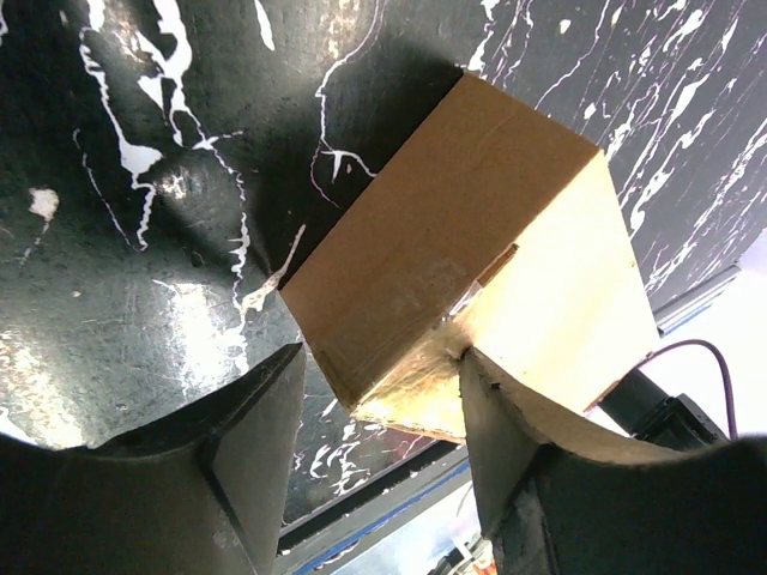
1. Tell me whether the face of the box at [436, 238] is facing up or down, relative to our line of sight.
Up
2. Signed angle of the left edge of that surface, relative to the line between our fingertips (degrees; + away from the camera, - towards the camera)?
32
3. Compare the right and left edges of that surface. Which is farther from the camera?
Left
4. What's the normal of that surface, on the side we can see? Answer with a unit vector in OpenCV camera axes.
x=-0.52, y=-0.28, z=-0.81
